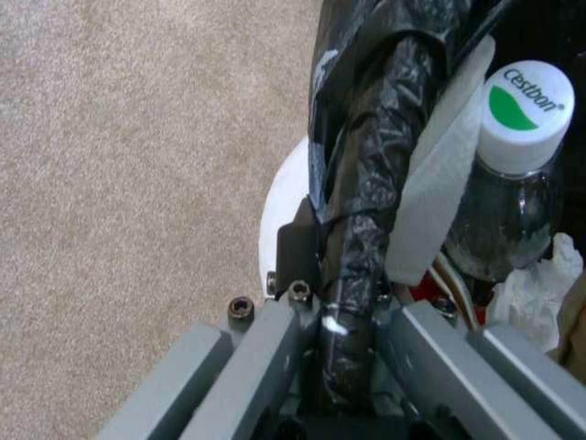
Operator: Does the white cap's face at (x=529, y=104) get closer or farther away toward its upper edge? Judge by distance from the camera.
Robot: Farther away
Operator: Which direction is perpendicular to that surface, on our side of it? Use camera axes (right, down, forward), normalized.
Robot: [-0.27, -0.42, -0.86]
